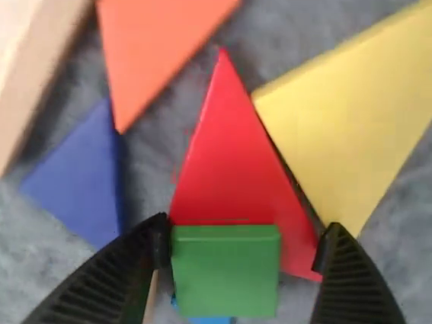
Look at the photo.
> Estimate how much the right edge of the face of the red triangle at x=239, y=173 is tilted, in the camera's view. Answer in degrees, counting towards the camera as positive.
-5
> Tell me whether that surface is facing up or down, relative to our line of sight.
Down.
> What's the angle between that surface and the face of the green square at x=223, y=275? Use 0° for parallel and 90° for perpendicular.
2 deg.
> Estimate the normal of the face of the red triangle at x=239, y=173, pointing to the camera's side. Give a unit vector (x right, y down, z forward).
(0.01, 0.45, -0.89)
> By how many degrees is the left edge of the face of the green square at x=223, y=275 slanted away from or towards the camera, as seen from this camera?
Towards by 1 deg.
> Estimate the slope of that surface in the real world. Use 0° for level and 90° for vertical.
3 deg.
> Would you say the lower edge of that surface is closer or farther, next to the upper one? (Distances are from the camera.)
Farther.
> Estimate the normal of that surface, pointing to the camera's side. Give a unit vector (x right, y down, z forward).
(0.00, 0.43, -0.90)
